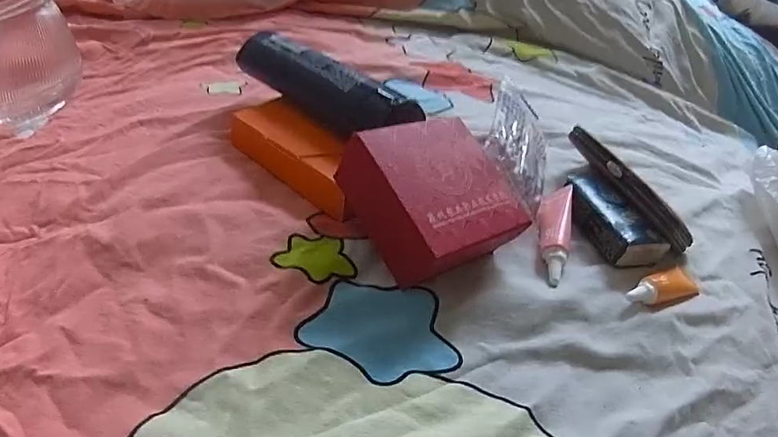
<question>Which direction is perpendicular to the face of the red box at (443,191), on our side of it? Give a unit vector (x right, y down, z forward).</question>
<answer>[0.41, -0.52, -0.75]</answer>
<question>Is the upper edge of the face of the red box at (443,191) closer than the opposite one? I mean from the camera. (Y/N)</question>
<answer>N</answer>
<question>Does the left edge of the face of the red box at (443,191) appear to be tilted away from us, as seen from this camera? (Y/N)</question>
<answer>N</answer>
